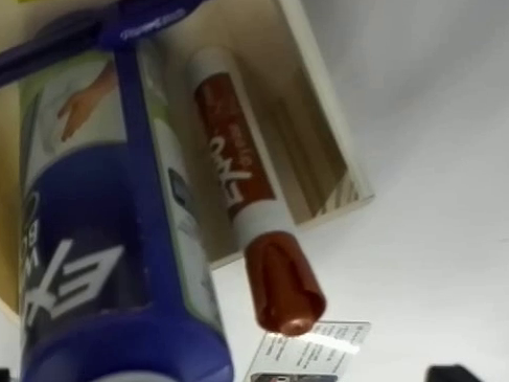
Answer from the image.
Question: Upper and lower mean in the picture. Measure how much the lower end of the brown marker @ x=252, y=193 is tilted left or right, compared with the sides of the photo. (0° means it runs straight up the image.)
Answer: Right by 18 degrees

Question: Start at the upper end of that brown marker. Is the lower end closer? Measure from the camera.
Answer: Yes

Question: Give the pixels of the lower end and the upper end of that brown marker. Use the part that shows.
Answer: x=299, y=335 and x=204, y=49

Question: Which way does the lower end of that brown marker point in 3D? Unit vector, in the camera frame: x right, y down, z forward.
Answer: [0.23, 0.68, -0.70]

